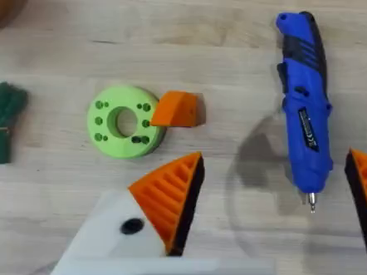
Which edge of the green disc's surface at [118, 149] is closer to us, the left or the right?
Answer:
The right edge
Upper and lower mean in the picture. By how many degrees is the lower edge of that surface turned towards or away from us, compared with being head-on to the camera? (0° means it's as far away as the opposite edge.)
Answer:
4 deg away from us
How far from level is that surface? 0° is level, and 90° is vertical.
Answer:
0 deg
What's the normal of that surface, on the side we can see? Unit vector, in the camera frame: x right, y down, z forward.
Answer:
(-0.32, 0.02, -0.95)
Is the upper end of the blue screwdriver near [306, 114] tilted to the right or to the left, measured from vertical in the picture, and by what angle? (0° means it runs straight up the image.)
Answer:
4 deg to the left
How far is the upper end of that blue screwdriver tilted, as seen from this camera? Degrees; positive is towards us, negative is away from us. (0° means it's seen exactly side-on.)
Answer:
-6
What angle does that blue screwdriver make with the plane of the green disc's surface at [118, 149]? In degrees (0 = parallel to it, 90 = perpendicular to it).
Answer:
3 deg
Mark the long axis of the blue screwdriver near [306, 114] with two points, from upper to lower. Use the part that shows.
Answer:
[298, 10] and [313, 212]
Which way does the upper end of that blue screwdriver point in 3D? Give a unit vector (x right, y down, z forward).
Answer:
(-0.06, -1.00, 0.04)
